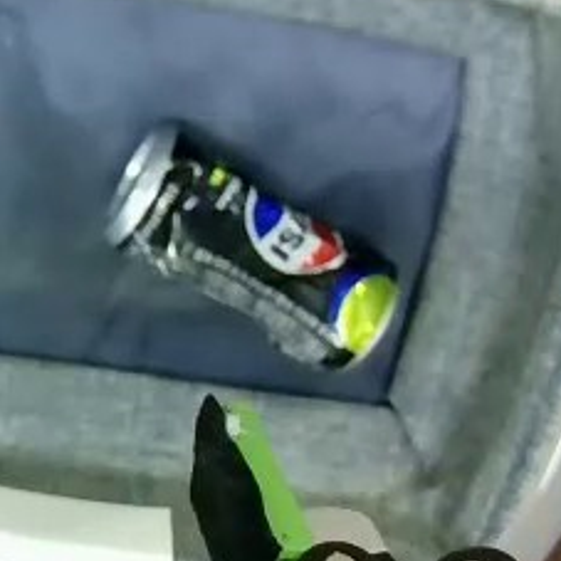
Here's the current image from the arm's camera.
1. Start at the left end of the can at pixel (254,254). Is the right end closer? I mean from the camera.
no
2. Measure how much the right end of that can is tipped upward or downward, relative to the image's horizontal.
32 degrees down
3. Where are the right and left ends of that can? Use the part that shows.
(383,337) and (122,174)
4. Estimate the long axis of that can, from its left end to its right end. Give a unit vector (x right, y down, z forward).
[0.80, 0.49, 0.36]
